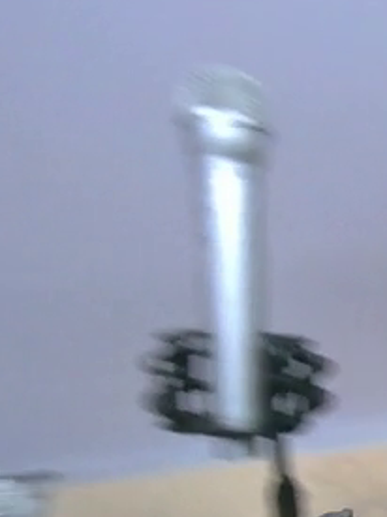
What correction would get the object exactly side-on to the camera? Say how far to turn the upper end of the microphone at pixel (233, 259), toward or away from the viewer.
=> Turn it toward the viewer by 7 deg.
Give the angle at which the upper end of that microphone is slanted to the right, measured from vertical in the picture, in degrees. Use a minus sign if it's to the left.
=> -3
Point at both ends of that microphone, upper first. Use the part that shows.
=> (222, 66) and (244, 439)
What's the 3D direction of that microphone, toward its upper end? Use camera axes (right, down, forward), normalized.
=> (-0.02, -0.99, 0.11)
